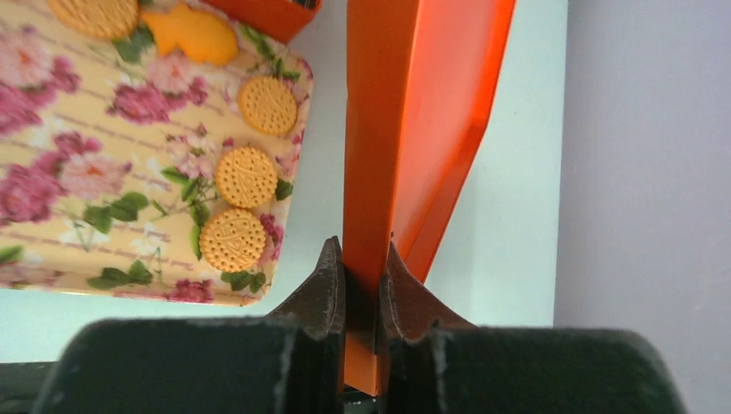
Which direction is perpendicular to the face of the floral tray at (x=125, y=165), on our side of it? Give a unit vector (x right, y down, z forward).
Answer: [0.60, -0.04, -0.80]
